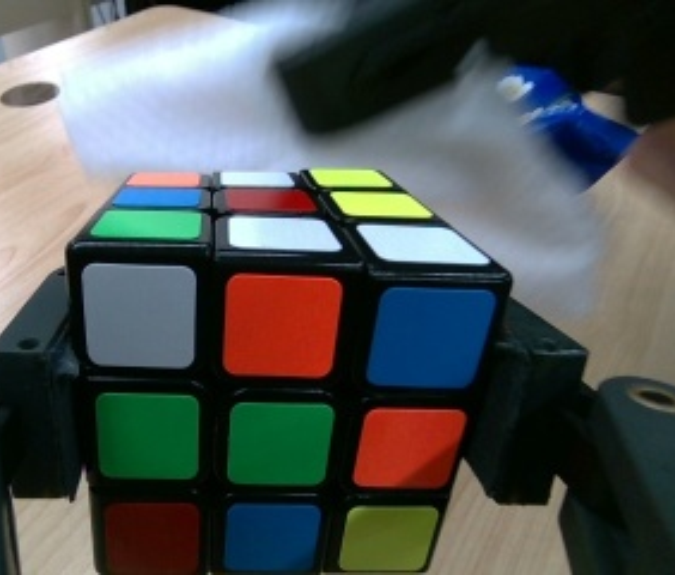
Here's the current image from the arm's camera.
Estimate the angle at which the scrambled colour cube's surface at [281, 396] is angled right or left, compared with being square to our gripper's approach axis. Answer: Left by 3 degrees
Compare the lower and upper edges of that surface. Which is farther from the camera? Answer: Lower
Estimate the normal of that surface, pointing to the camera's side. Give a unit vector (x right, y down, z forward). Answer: [0.18, 0.28, -0.94]
